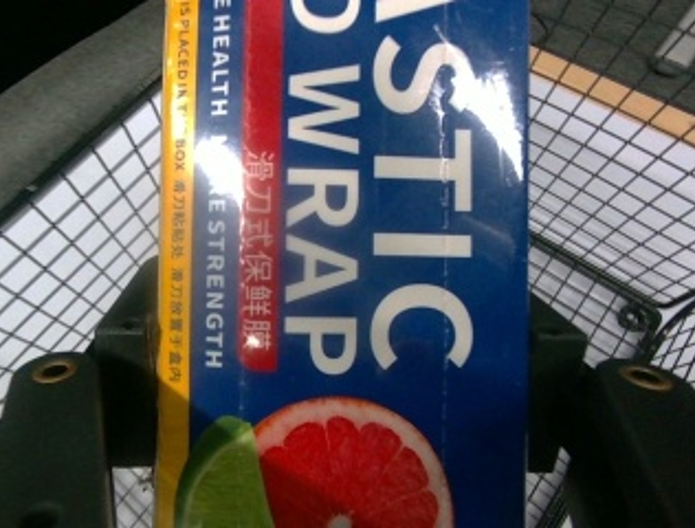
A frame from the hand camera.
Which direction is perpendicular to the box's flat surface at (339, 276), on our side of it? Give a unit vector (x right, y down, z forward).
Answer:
x=0.15, y=0.02, z=-0.99
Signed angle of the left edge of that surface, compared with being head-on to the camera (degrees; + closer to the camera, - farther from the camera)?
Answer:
8
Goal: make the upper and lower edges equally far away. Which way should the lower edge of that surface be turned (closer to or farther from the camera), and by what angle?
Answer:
turn it closer to the camera by 3 deg
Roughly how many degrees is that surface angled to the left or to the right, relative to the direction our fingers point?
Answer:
to the left by 1 deg
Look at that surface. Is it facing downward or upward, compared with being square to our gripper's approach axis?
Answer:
upward
